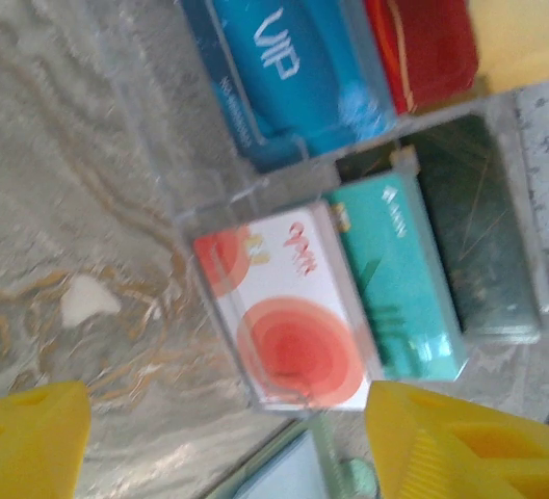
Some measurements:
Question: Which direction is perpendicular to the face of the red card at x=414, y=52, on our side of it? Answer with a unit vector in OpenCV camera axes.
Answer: x=-0.23, y=0.32, z=-0.92

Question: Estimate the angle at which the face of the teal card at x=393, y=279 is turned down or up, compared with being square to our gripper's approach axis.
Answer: Up by 3°.

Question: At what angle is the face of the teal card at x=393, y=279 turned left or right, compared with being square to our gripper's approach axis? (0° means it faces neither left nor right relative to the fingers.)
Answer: Left by 25°.

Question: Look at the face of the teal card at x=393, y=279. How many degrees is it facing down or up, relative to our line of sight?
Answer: Down by 25°.

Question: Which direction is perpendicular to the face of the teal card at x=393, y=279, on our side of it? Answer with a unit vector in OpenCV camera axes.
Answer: x=-0.32, y=0.35, z=-0.88

